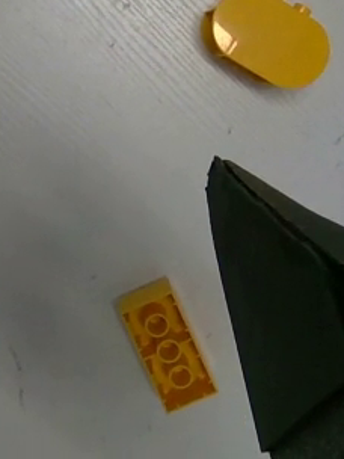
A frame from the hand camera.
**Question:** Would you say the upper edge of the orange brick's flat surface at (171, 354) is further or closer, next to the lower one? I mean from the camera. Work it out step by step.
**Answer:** Normal (right, down, forward): x=0.09, y=0.23, z=-0.97
Result: closer

